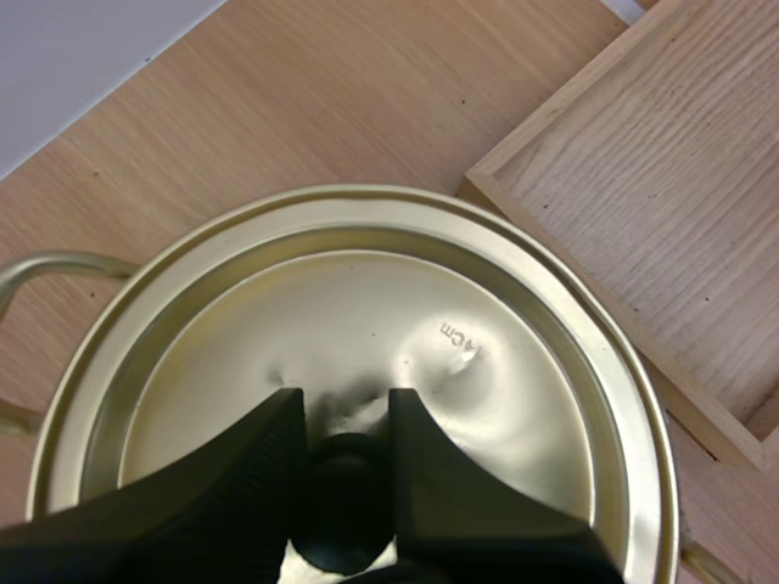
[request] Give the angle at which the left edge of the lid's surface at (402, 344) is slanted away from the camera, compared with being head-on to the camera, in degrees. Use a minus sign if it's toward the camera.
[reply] 1
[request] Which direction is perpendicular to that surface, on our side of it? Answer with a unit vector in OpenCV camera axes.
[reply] [-0.04, -0.11, -0.99]
